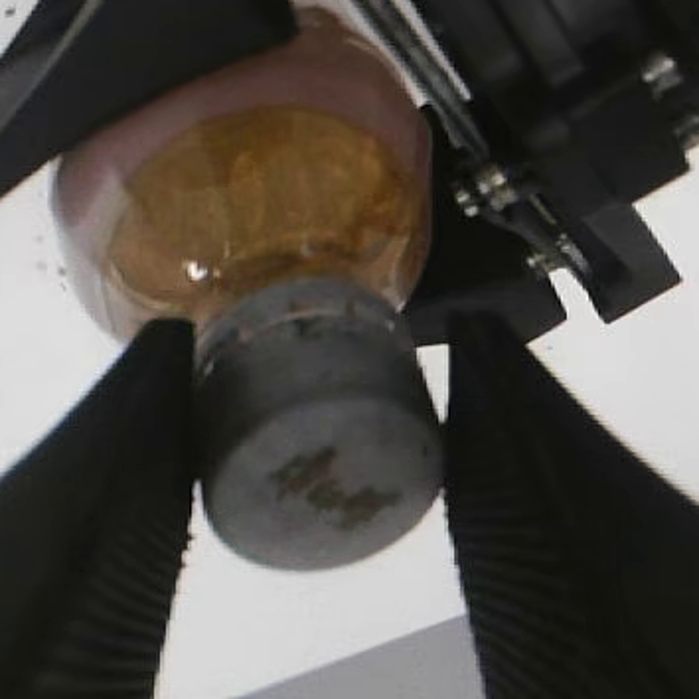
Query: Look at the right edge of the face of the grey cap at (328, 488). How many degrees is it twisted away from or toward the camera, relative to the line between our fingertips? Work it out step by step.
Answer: Normal (right, down, forward): x=0.14, y=0.53, z=-0.84
Line between the fingertips: x=1.00, y=-0.01, z=0.04
Result: 6° away from the camera.
